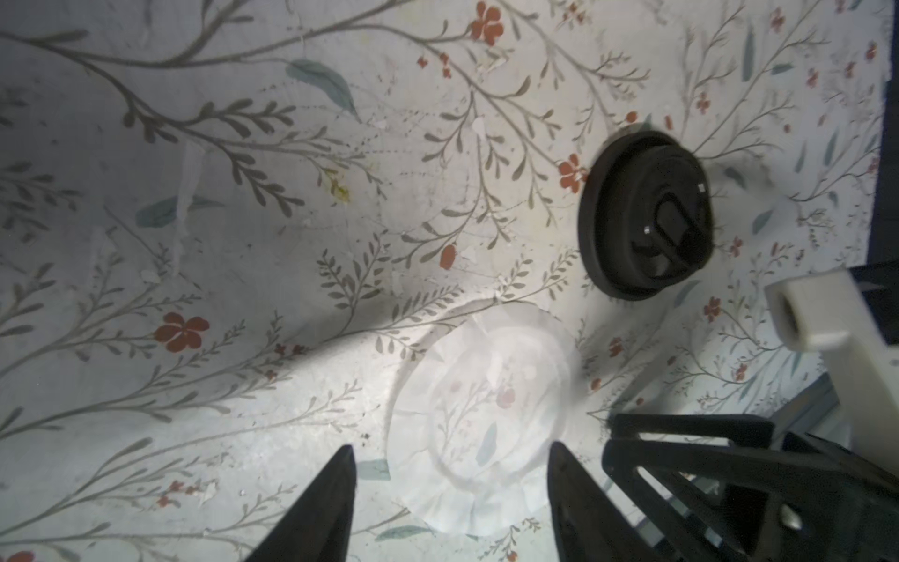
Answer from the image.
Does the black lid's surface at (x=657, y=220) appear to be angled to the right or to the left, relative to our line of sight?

Right

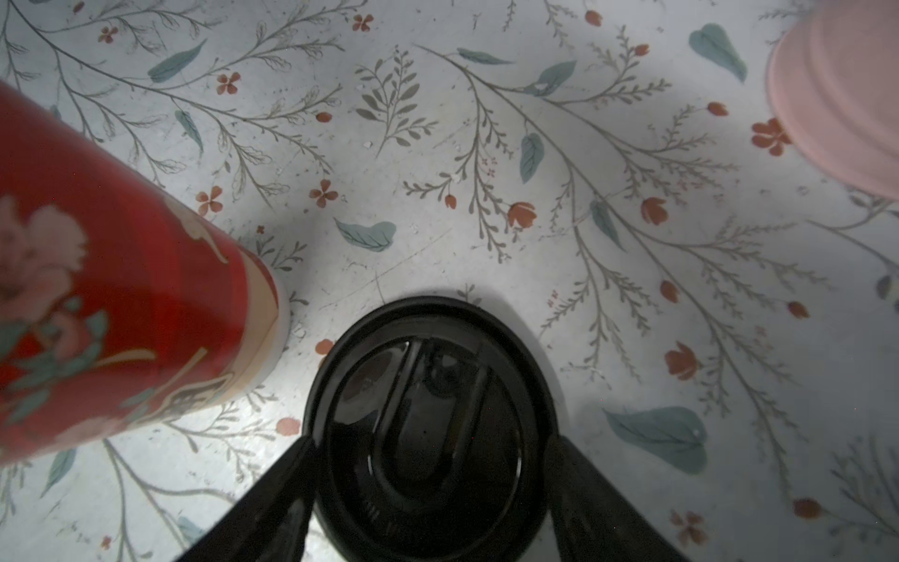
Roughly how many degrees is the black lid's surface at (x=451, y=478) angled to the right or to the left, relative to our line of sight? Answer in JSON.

{"direction": "none", "degrees": 0}

